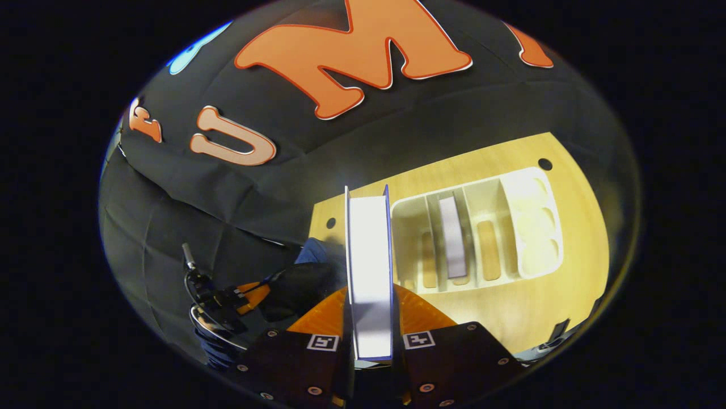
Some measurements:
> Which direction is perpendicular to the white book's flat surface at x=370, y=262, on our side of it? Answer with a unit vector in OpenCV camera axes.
[-0.06, -0.37, -0.93]
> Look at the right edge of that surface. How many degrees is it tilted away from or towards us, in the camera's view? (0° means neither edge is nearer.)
1° towards
